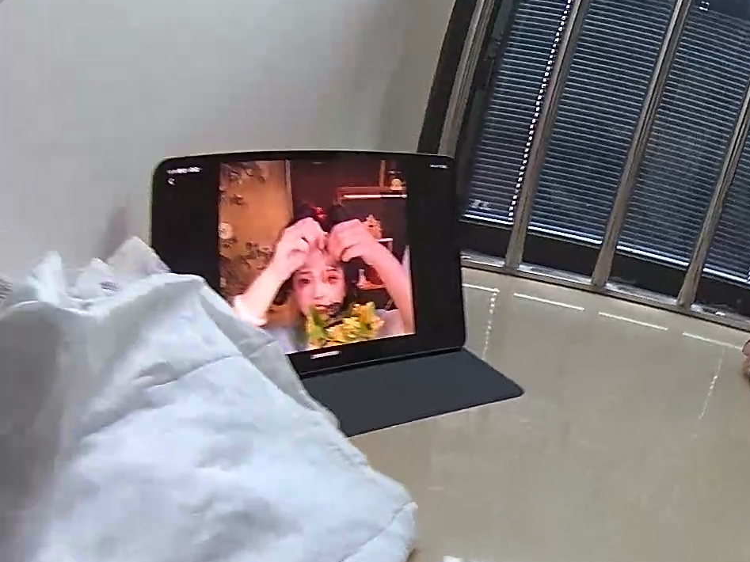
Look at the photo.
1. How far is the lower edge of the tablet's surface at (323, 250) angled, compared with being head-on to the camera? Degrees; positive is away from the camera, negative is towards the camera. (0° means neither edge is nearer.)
-9
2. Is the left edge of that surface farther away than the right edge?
no
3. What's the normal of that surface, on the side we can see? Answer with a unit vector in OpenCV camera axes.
[0.41, -0.10, -0.91]
